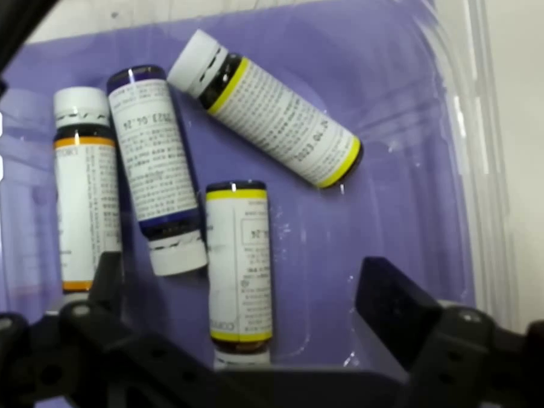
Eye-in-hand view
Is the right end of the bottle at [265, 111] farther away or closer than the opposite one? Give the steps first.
Ends: right [349, 175]; left [183, 49]
Axis, left to right (right, down, forward): [0.75, 0.55, 0.36]
Result: farther away
